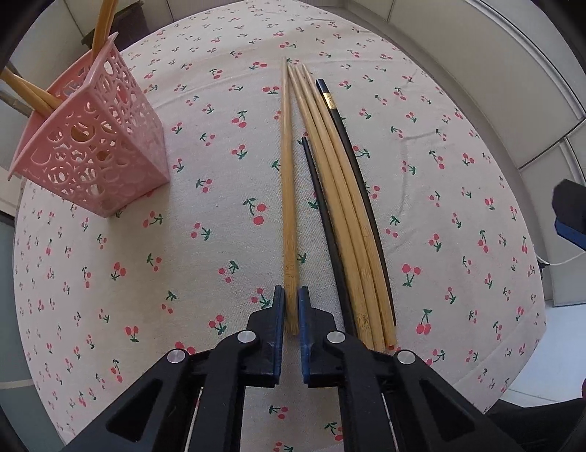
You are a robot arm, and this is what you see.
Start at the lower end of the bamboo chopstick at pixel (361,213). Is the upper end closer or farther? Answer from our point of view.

Farther.

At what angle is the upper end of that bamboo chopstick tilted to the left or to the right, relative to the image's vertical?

17° left.

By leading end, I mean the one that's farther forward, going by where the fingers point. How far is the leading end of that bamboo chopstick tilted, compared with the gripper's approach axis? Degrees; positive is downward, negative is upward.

-61

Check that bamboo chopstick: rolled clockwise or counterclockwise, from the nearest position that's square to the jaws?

CCW.

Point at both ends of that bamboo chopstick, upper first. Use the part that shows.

(312,86) and (391,347)

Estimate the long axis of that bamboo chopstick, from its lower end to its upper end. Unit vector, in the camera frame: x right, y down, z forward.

x=-0.21, y=-0.94, z=0.27

